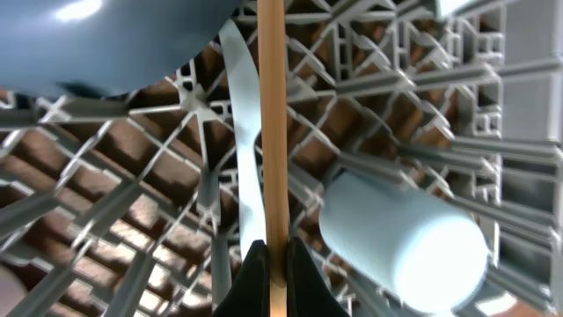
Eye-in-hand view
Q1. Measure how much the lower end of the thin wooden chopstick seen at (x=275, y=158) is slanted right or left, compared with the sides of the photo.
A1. 2° right

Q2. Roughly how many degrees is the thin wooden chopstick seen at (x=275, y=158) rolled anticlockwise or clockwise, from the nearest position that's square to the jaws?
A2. 2° anticlockwise

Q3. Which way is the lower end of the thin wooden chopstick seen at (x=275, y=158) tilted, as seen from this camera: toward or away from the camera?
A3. Away from the camera

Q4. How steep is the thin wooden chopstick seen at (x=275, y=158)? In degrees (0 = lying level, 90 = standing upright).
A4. 0°

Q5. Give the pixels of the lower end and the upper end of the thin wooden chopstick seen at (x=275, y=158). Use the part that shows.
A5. (x=279, y=316) and (x=270, y=0)

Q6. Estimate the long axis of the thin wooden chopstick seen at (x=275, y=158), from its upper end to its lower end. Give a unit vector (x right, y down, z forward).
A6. (0.02, 0.98, 0.21)

